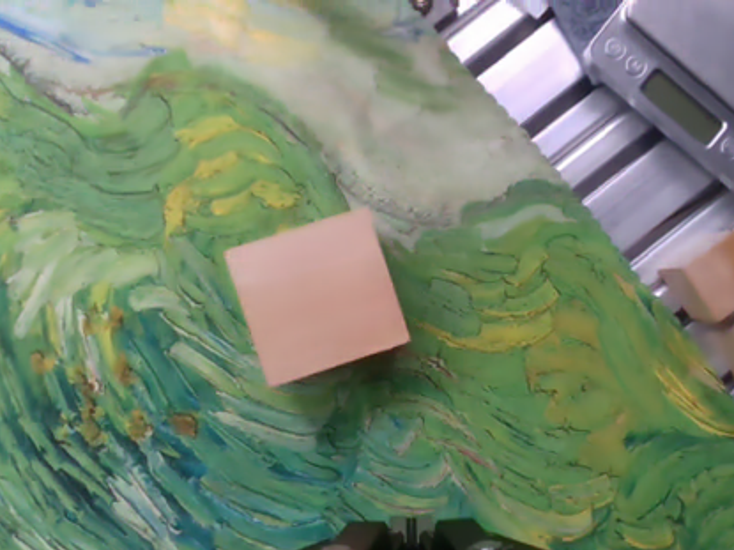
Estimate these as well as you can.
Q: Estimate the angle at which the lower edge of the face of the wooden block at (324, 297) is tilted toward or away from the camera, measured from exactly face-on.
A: toward by 1 degree
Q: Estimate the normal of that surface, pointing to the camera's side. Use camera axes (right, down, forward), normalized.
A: (0.01, -0.04, -1.00)
